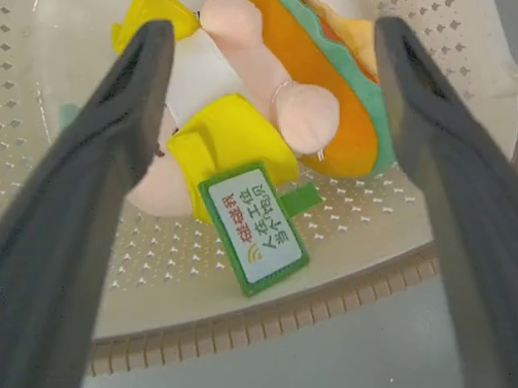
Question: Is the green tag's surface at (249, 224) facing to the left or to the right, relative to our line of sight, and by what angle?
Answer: 17 deg right

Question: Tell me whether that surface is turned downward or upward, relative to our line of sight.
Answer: up

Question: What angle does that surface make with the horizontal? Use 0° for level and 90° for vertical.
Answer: 38 deg

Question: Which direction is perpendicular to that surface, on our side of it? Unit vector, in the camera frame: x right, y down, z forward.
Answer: (0.28, -0.42, -0.86)

